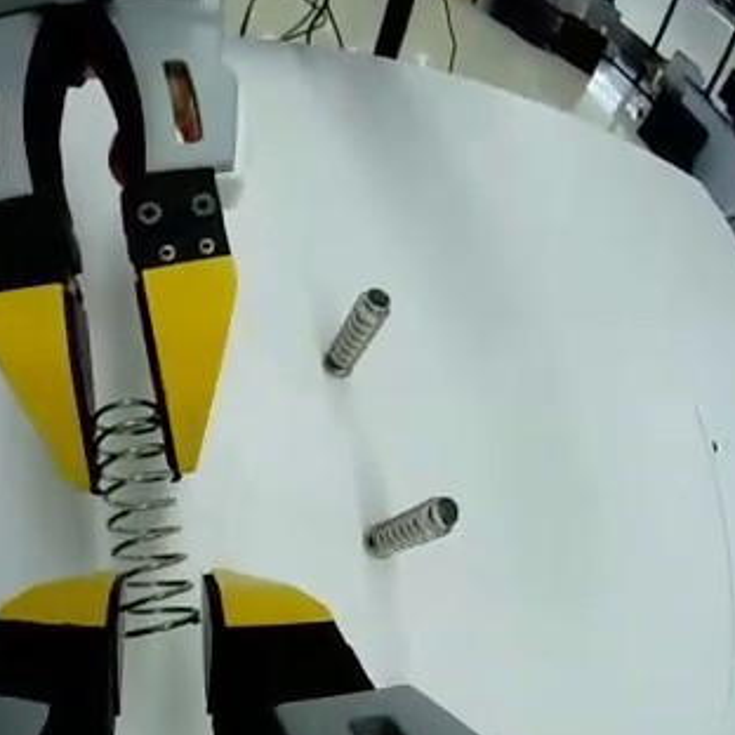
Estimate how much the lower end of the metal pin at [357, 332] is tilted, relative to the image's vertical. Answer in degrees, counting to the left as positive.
31
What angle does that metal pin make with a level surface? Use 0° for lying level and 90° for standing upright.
89°
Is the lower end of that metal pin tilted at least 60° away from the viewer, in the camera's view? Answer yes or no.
No
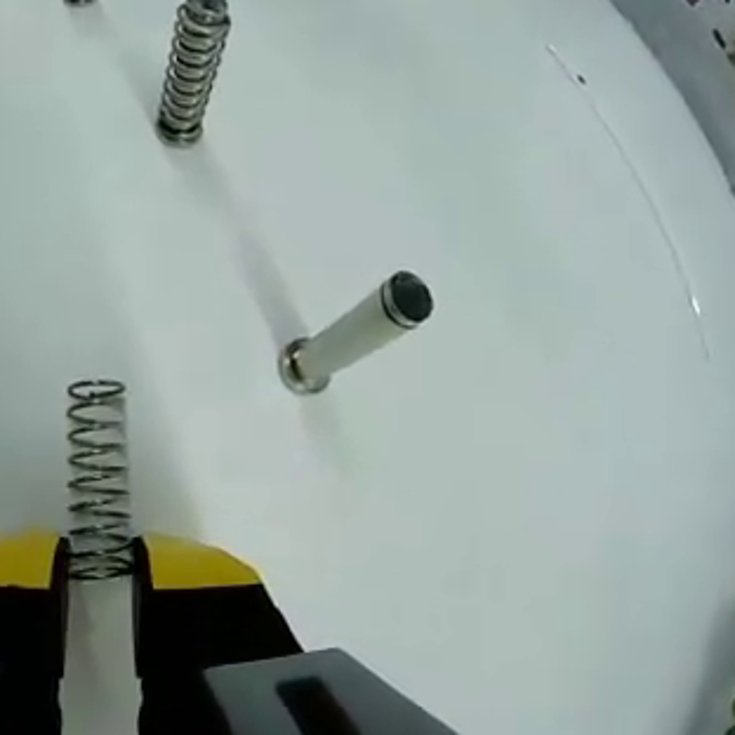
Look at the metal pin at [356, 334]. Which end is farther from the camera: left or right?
The left end
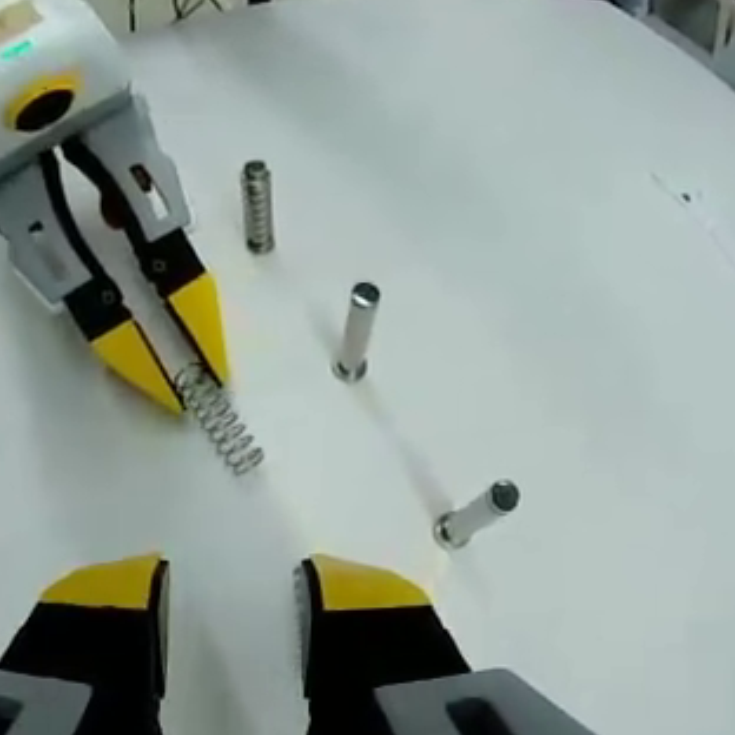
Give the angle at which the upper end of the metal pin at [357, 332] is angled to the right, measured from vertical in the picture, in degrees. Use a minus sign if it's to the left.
13
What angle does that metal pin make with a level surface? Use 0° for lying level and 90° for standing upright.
89°
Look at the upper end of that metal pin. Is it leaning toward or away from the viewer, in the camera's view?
Toward the viewer
